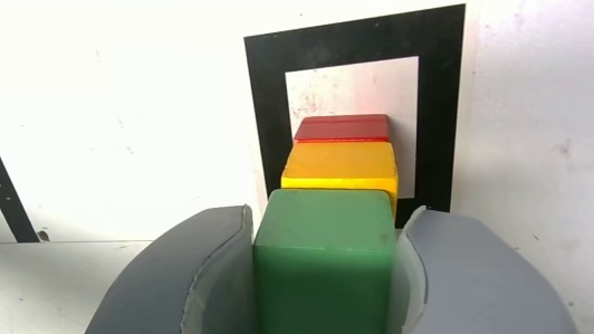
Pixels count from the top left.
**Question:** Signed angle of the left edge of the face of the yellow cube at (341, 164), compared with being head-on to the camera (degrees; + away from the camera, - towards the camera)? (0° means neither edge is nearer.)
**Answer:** 3

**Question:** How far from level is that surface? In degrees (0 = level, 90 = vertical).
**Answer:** 88 deg

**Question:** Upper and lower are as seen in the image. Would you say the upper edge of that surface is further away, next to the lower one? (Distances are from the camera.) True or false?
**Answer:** true

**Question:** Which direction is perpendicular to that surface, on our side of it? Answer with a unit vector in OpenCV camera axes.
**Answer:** x=-0.06, y=-0.94, z=-0.32

